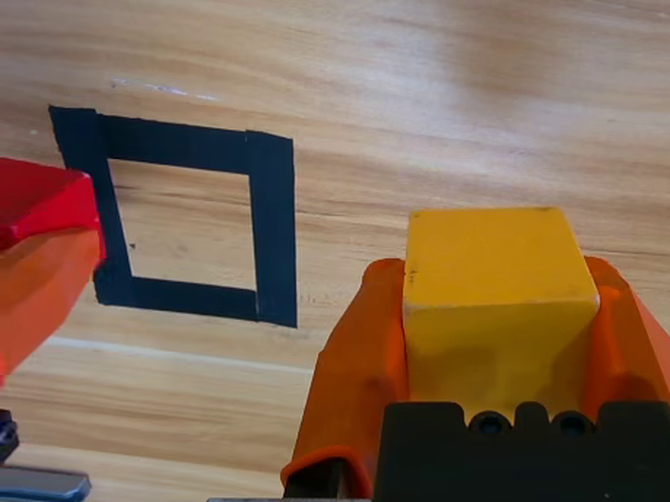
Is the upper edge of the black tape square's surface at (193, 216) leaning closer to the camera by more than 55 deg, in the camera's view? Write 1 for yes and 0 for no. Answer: 0
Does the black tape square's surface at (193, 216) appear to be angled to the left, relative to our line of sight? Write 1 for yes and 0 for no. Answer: 1
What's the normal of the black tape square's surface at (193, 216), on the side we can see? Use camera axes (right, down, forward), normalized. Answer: [-0.23, 0.52, -0.82]
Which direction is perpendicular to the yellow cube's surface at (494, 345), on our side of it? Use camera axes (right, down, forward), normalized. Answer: [-0.16, 0.53, -0.84]
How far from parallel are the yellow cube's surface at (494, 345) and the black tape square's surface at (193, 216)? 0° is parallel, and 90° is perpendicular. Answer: 4 deg
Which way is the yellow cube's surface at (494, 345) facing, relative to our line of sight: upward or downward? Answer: Down
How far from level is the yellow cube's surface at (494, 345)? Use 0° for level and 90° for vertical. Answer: 4 deg
